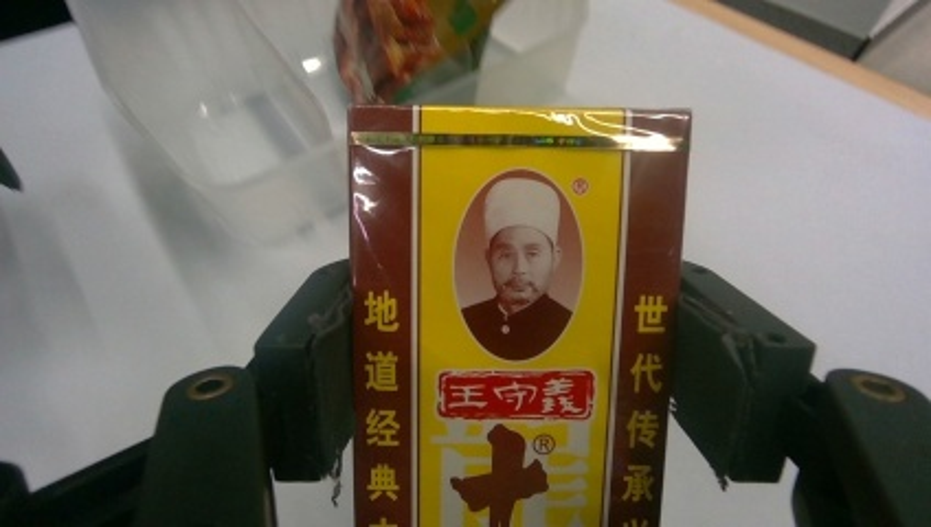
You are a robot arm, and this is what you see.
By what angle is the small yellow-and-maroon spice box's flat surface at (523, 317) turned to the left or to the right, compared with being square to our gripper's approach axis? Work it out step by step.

Normal (right, down, forward): x=0.01, y=0.10, z=-0.99
Fingers: x=-0.01, y=-0.31, z=0.95
Result: 0 deg

